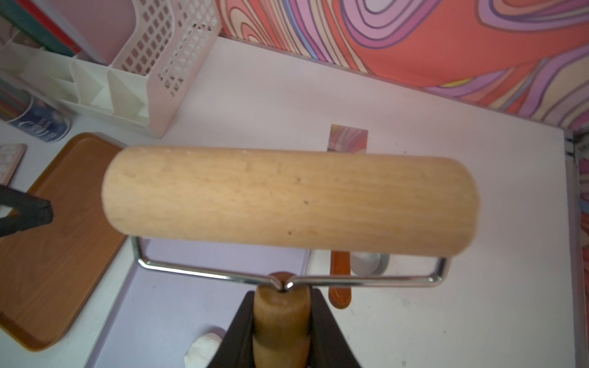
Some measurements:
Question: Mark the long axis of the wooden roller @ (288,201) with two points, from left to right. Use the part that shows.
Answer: (102,190) and (479,211)

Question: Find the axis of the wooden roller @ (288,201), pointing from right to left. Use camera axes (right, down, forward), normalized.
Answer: [-1.00, -0.05, 0.02]

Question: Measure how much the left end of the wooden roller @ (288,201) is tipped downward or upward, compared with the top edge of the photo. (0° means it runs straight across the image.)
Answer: 3 deg up

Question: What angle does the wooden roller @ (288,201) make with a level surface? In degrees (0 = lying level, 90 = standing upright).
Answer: 2 deg

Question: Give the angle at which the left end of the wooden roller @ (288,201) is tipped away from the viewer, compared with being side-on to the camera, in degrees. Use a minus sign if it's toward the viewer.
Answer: 5

